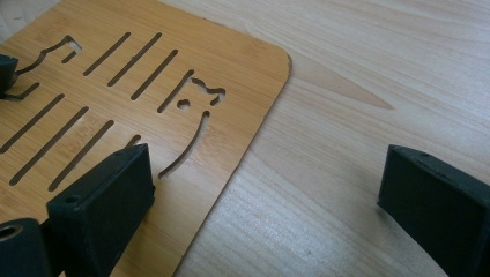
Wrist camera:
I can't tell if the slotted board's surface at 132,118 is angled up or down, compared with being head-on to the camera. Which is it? Up
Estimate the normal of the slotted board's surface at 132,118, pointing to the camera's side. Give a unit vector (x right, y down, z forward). [0.03, -0.45, -0.89]
